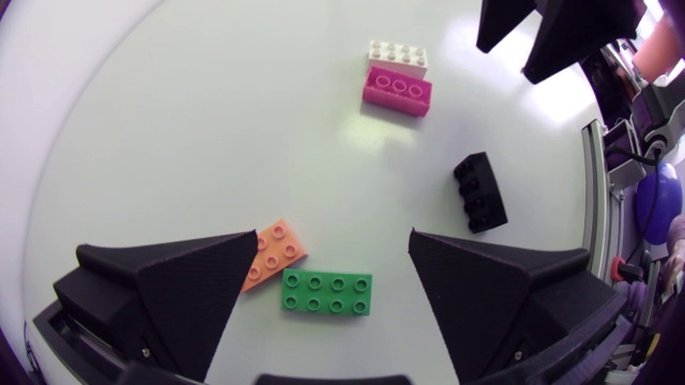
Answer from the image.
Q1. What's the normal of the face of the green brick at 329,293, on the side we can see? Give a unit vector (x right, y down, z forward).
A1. (0.03, -0.26, -0.97)

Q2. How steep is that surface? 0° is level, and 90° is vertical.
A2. 1°

